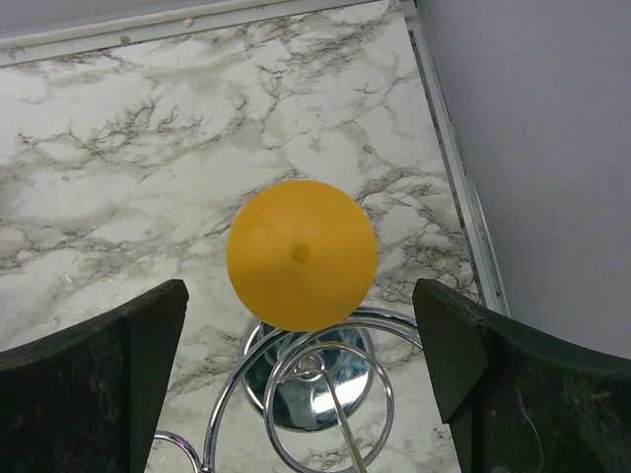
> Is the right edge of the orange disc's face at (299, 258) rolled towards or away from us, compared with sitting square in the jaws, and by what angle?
4 degrees away from us
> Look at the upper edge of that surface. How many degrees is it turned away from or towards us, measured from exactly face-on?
6 degrees away from us
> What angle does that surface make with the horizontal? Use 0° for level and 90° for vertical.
4 degrees
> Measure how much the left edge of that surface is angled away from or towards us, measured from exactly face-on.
2 degrees towards us
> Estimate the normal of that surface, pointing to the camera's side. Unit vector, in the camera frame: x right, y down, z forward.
(0.08, -0.16, -0.98)
